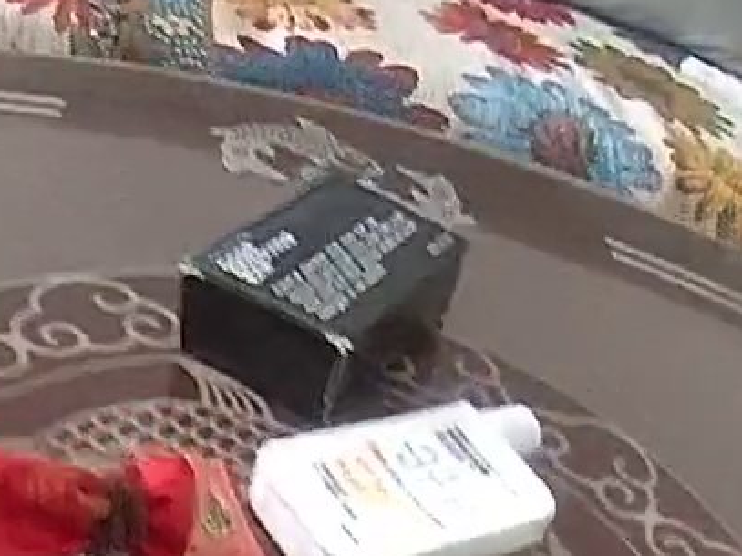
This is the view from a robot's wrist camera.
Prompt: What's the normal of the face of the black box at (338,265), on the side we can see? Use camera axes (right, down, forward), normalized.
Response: (0.25, -0.83, -0.50)

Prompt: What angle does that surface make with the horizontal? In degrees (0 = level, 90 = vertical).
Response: 1°

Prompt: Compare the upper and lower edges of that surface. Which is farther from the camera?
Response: the upper edge

